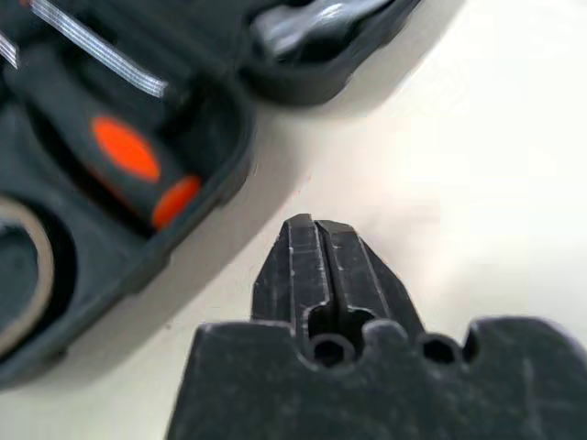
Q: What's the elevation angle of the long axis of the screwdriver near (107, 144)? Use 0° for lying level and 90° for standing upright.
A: 0°
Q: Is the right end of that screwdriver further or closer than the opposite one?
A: closer
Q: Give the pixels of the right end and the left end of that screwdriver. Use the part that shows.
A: (181, 211) and (13, 59)
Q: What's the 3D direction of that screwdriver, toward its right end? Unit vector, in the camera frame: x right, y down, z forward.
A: x=0.75, y=0.63, z=-0.19
